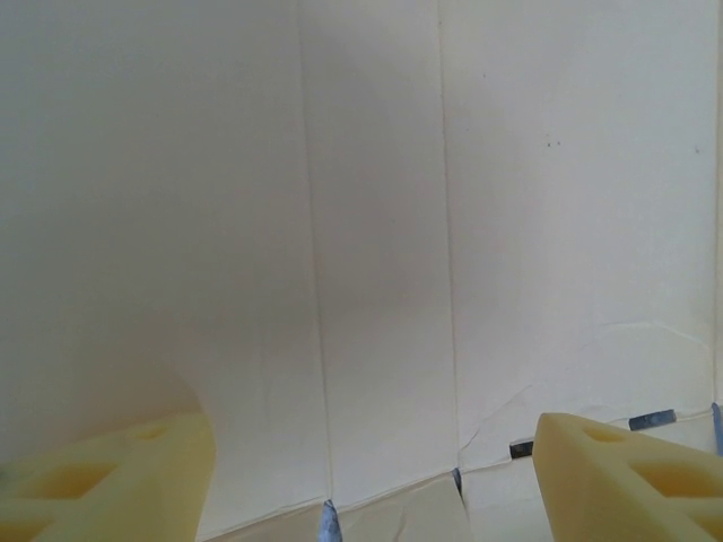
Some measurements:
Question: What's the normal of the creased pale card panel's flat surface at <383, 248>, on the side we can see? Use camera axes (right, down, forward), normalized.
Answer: (0.44, 0.05, -0.90)

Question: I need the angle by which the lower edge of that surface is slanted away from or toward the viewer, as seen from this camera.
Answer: 1° away

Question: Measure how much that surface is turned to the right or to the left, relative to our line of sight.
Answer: 29° right

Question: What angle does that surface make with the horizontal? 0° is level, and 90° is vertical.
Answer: 0°

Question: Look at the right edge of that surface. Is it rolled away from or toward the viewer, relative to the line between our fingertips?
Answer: away

